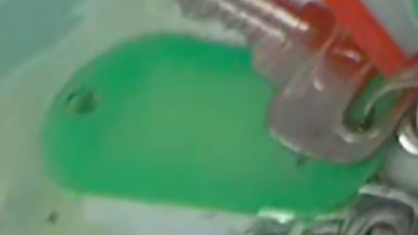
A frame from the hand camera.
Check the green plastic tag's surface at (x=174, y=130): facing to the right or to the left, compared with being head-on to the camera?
left

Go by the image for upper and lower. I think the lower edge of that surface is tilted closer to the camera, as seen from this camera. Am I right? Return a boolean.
true

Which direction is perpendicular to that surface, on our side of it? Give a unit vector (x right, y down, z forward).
[-0.20, -0.18, -0.96]

